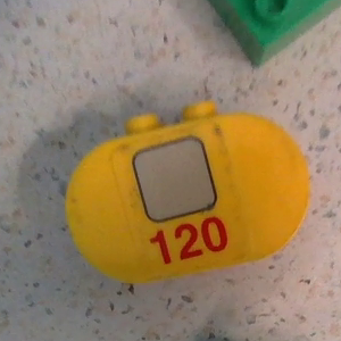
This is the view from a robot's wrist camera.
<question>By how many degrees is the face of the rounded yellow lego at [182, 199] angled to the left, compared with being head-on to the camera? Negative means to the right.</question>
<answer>3</answer>
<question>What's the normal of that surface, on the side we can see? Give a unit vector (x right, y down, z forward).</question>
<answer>(-0.09, -0.03, -1.00)</answer>
